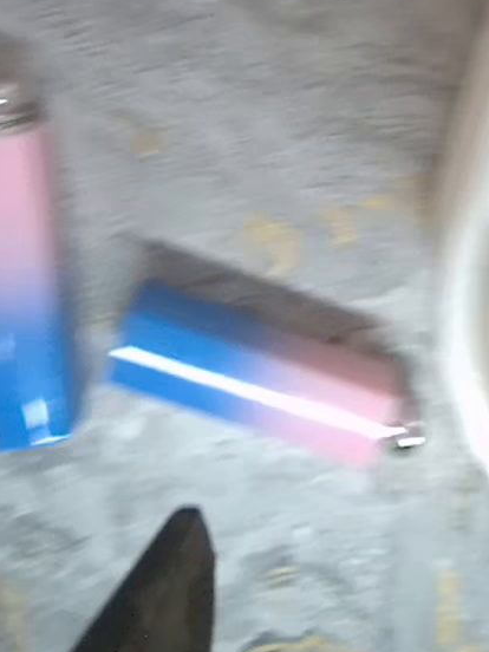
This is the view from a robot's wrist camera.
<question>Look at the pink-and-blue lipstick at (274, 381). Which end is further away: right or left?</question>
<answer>Right.</answer>
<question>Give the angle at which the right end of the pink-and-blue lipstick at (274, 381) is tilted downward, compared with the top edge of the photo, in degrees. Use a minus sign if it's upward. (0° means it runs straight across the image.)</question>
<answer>18</answer>
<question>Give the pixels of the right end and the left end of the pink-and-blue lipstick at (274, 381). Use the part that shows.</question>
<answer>(425, 431) and (119, 331)</answer>
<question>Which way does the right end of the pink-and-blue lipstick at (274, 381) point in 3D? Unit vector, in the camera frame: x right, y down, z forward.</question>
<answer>x=0.94, y=0.32, z=0.12</answer>
